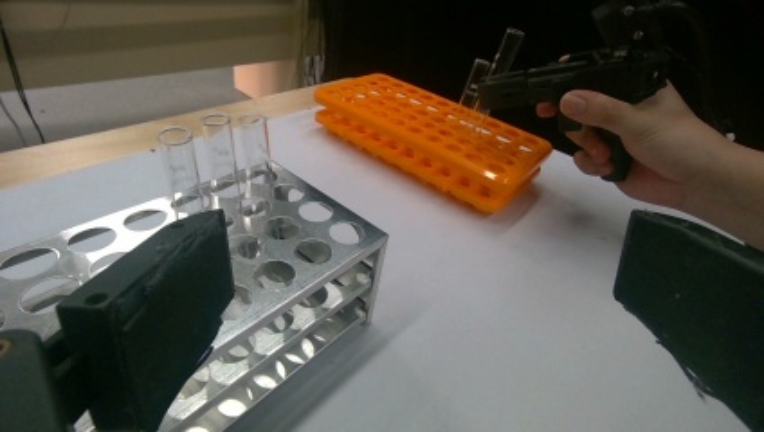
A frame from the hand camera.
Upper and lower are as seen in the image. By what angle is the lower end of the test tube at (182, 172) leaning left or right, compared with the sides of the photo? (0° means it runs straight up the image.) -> 10 deg right
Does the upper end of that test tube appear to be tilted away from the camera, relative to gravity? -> no
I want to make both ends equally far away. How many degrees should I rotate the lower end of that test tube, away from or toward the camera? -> turn it 43 deg toward the camera
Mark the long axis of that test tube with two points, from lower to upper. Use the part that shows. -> (190, 217) and (174, 126)
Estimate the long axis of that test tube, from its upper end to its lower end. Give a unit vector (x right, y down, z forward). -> (-0.24, 0.66, 0.71)
